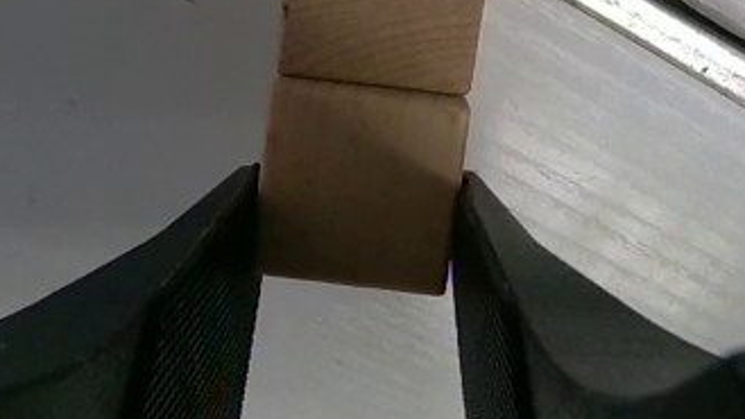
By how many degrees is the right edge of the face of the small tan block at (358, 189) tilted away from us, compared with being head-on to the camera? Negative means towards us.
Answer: -3
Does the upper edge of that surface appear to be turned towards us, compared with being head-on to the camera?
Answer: yes
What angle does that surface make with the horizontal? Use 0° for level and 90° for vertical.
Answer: 8 deg
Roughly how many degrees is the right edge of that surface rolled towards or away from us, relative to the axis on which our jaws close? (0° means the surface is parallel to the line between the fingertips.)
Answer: 0 deg
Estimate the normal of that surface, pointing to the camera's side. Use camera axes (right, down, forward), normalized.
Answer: (-0.03, 0.32, -0.95)
